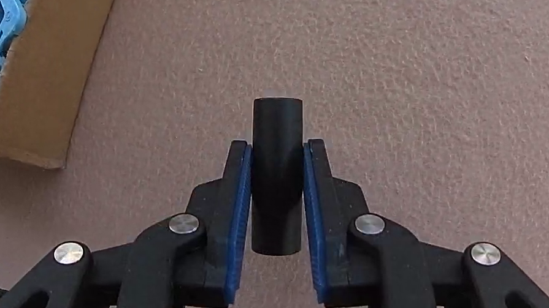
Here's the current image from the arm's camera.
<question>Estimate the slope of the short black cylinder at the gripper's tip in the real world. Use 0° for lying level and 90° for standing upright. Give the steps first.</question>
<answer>Ends: upper (275, 97); lower (277, 256)
Axis, lower to upper (right, down, forward): (-0.01, -1.00, -0.08)
Up: (-0.16, -0.11, -0.98)
Result: 11 degrees.</answer>
